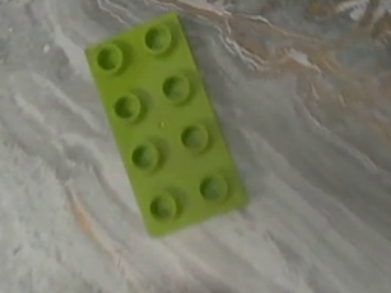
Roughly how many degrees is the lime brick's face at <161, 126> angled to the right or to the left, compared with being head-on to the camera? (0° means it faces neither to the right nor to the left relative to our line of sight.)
left by 11 degrees

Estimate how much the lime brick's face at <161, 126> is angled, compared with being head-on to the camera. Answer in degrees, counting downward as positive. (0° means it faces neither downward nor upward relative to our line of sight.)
-8

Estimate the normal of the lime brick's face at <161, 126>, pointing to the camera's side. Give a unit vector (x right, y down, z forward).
[-0.14, -0.10, -0.99]

